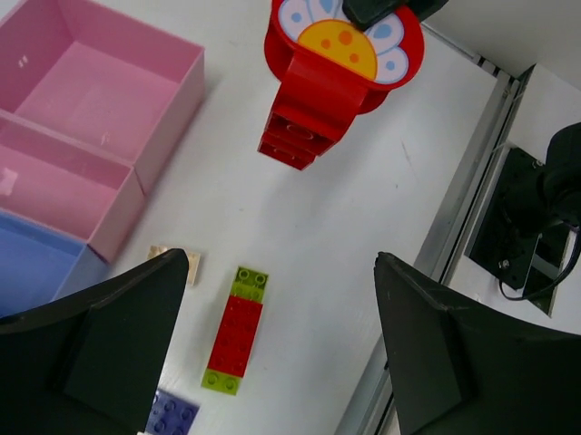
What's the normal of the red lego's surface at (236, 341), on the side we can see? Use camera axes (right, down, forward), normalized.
[0.20, -0.36, -0.91]
